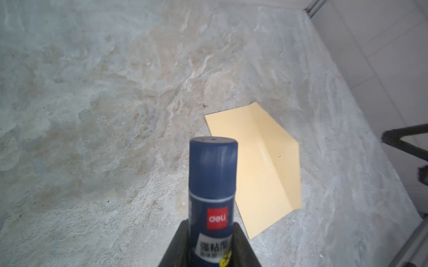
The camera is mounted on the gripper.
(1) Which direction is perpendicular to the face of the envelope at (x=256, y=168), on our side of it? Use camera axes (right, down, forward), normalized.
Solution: [0.36, -0.34, -0.87]
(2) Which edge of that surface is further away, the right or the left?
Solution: the right edge
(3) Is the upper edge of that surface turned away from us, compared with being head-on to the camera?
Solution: yep
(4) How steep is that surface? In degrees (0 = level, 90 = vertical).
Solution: 1°
